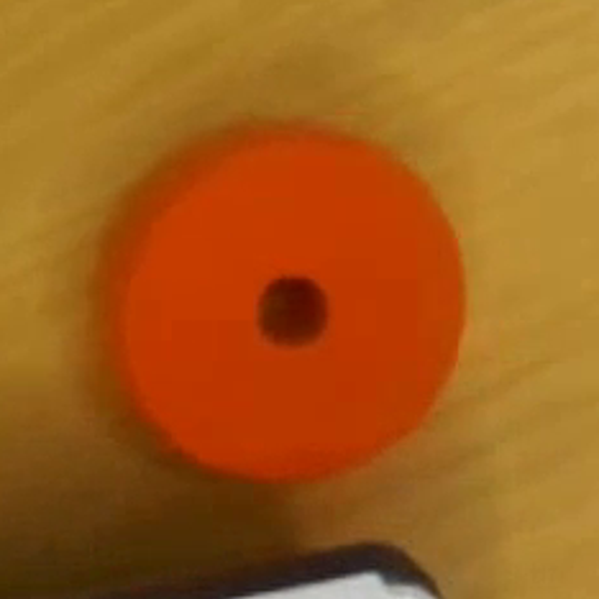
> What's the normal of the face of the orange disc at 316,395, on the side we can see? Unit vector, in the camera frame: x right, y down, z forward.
x=0.27, y=0.28, z=-0.92
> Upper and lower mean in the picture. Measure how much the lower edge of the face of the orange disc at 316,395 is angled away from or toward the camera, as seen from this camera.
Away by 20°.
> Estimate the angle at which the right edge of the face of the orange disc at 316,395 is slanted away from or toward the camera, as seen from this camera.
Away by 17°.
